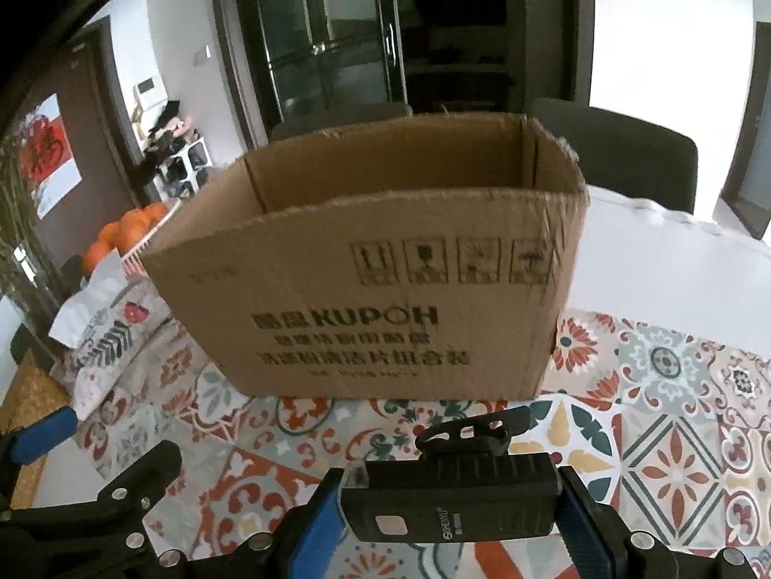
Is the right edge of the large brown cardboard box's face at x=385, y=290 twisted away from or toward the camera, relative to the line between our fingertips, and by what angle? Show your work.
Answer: Normal (right, down, forward): (-0.17, 0.68, -0.72)
Line between the fingertips: (0.98, -0.02, -0.18)
Result: Toward the camera by 3°.
